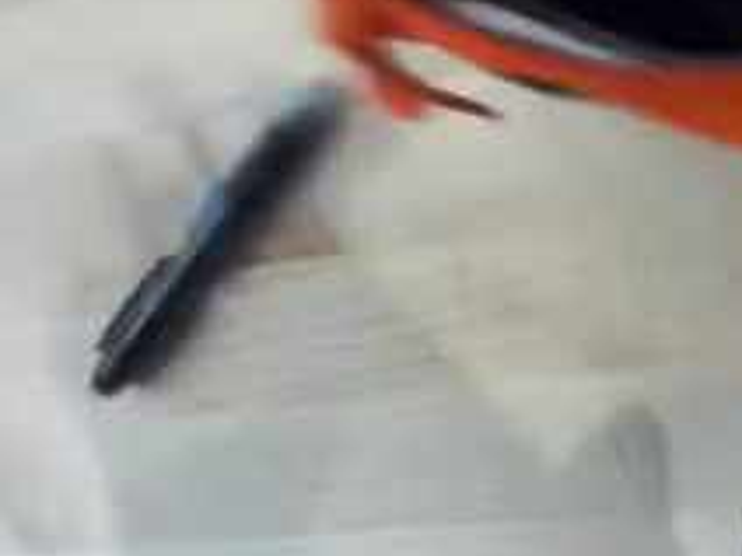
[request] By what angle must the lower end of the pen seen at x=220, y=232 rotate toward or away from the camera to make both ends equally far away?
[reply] Turn it toward the camera by 39°.
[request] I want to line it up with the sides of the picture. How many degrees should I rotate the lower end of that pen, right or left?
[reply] Turn it right by 37°.
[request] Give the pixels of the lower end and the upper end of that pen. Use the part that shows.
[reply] x=98, y=392 and x=333, y=84
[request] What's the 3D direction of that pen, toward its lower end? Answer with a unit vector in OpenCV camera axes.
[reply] (-0.46, 0.65, 0.61)
